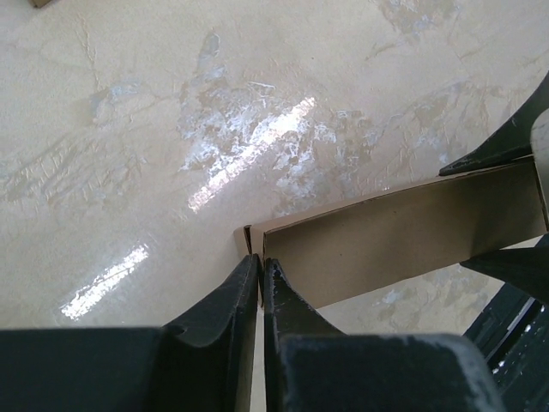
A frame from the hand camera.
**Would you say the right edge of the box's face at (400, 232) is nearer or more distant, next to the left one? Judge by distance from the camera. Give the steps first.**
Normal (right, down, forward): (0.20, 0.06, -0.98)
Result: More distant

